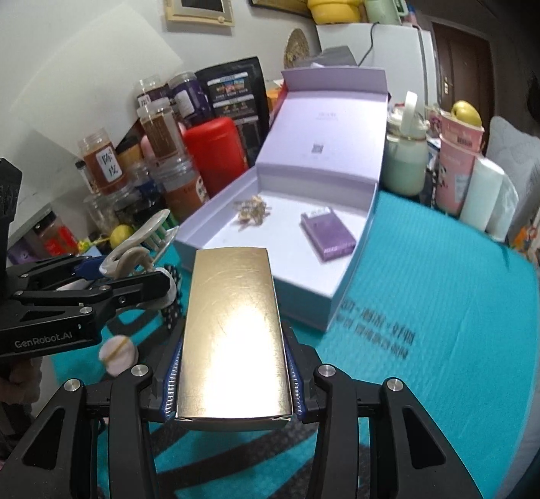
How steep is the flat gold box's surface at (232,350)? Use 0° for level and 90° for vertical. 11 degrees
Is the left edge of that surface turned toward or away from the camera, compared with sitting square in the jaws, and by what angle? away from the camera by 4 degrees
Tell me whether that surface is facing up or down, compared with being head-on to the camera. up
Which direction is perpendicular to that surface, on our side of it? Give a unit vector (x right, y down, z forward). [0.03, -0.78, -0.62]
